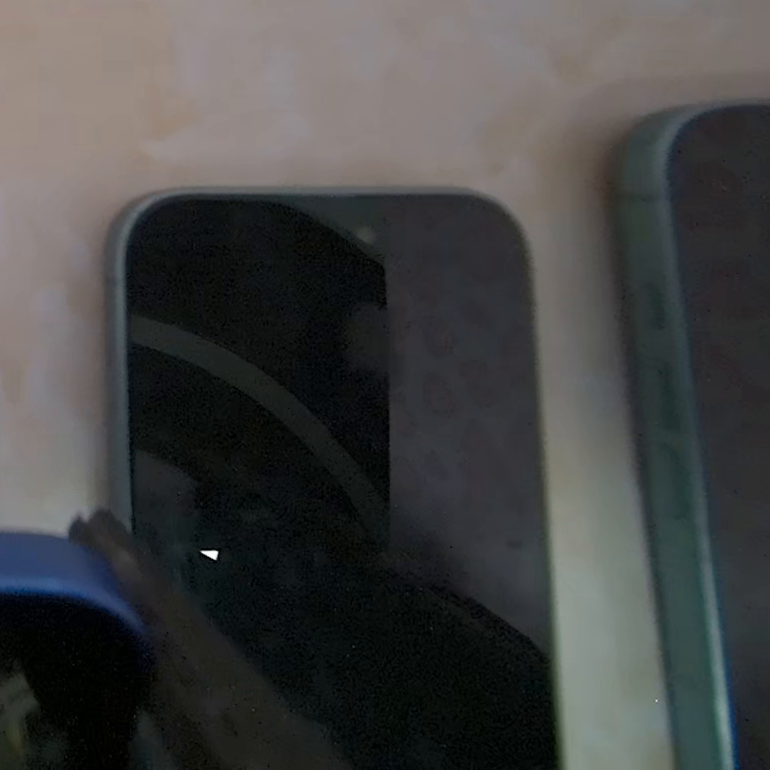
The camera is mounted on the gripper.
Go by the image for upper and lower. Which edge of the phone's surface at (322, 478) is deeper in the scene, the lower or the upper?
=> The lower edge
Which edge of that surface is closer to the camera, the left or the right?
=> The left edge
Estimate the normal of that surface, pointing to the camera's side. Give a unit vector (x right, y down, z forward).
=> x=0.60, y=0.14, z=-0.79
